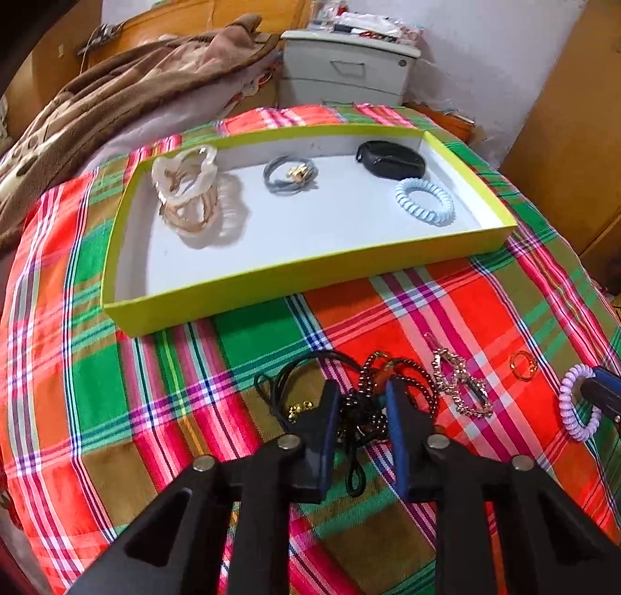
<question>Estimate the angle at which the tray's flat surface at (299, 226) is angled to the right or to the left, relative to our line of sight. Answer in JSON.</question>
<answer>{"direction": "right", "degrees": 3}</answer>
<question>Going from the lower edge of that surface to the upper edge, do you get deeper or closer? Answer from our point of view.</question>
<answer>Deeper.</answer>
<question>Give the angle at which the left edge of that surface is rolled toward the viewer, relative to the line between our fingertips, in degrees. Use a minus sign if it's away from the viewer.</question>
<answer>11</answer>
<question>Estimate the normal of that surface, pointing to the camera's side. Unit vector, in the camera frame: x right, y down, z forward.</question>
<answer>(0.05, -0.52, -0.85)</answer>
